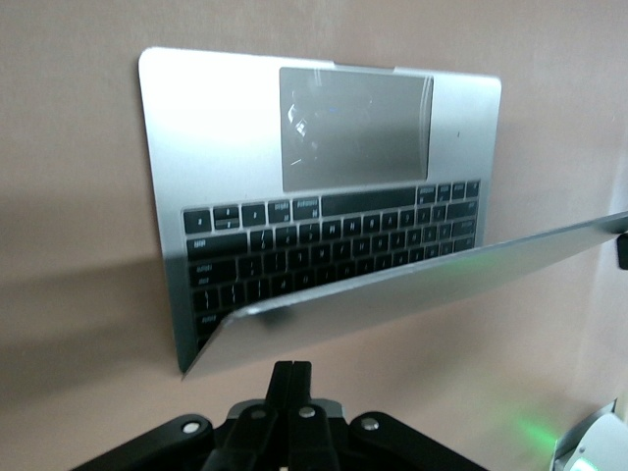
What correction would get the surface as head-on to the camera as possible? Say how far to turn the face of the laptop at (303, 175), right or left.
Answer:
Turn it left by 26°.
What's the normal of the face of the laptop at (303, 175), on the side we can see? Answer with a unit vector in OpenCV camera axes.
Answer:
x=0.46, y=0.23, z=-0.86
